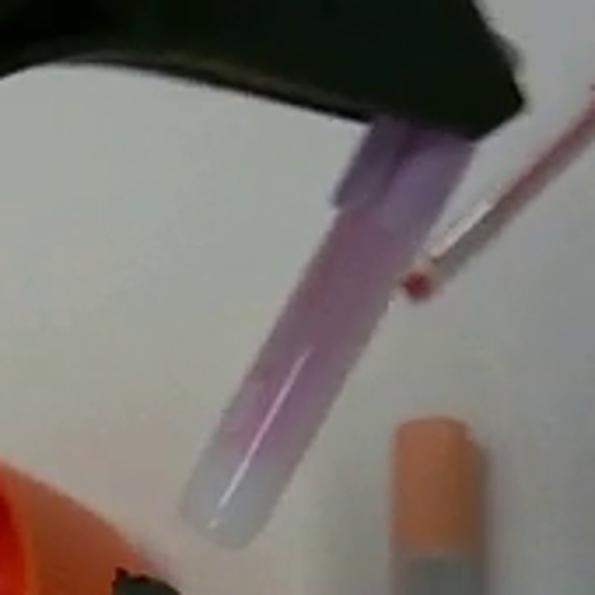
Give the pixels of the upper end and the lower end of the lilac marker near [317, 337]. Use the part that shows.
[431, 124] and [209, 537]
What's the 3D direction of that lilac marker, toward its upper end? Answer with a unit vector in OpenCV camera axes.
x=0.45, y=-0.88, z=0.12
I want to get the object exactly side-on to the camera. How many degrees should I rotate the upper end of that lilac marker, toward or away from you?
Turn it 6 degrees toward me
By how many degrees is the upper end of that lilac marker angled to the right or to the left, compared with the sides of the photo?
28 degrees to the right
